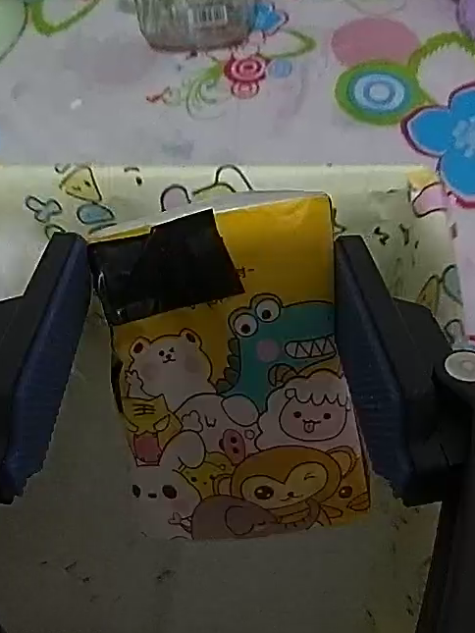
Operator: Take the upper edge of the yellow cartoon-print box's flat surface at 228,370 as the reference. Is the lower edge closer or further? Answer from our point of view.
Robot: further
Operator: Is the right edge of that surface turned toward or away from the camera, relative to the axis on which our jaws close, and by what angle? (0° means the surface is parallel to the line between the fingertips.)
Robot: 10 degrees toward
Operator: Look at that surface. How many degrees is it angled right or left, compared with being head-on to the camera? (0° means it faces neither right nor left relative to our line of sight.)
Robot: 8 degrees left
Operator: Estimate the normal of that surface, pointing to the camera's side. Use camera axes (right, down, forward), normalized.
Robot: [-0.12, 0.25, -0.96]
